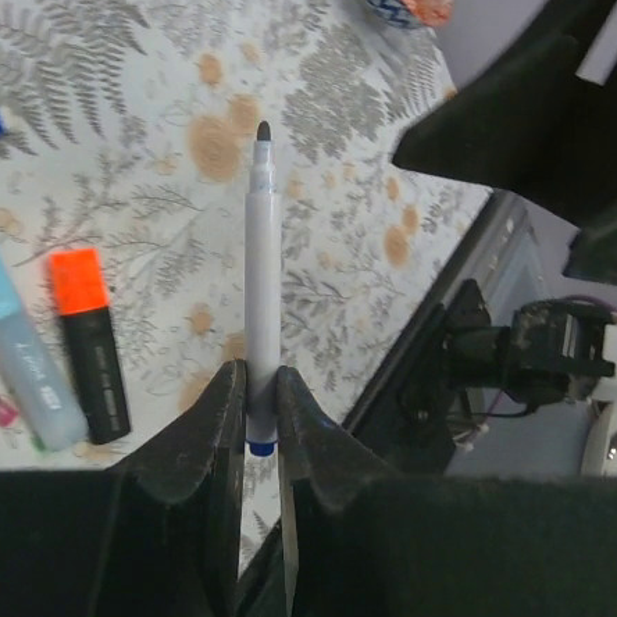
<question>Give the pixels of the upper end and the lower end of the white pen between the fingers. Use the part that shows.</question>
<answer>(264, 122) and (263, 456)</answer>
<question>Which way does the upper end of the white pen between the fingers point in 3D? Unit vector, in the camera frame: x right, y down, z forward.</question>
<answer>x=0.02, y=-0.97, z=-0.23</answer>
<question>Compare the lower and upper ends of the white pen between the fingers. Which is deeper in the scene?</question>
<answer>lower</answer>
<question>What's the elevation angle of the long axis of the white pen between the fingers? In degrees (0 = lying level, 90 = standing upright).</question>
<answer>13 degrees</answer>
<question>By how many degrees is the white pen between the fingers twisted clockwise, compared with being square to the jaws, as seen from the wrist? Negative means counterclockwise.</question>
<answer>0</answer>
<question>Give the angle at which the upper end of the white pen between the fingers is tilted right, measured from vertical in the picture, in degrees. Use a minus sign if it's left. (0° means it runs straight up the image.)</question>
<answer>0</answer>
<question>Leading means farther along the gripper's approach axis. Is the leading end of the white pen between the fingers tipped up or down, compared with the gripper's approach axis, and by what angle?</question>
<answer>up by 53 degrees</answer>
